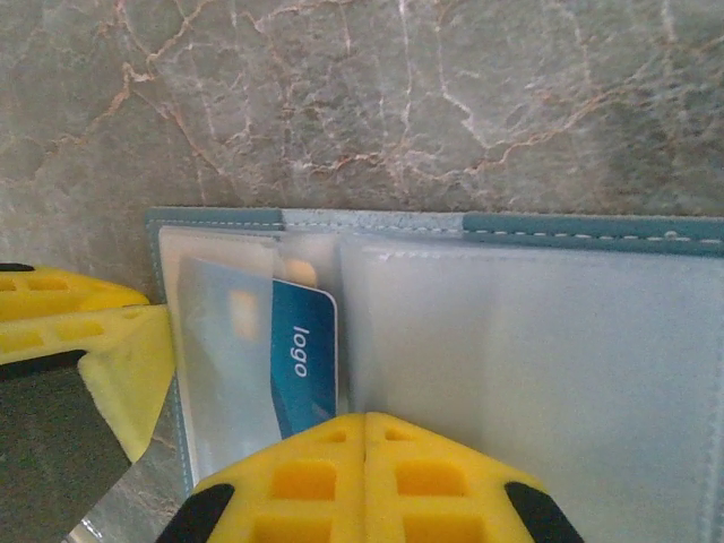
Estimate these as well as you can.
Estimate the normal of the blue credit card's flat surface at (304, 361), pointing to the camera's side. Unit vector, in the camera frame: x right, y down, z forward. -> [-0.62, 0.18, -0.77]
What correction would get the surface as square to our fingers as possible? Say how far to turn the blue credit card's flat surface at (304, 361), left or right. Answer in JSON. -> {"turn": "right", "degrees": 38}
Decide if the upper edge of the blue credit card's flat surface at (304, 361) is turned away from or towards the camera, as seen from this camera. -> Towards.
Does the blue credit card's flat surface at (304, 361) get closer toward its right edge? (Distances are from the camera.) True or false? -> True.
